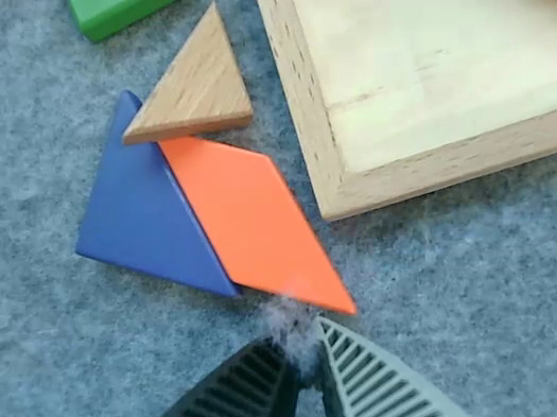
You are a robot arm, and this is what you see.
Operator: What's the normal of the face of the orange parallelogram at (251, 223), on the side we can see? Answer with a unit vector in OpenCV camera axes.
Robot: x=-0.21, y=-0.15, z=-0.97
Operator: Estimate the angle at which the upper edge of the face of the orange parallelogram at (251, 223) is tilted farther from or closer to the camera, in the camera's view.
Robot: 7° farther from the camera
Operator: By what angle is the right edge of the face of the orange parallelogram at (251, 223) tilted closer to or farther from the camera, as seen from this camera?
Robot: 15° closer to the camera
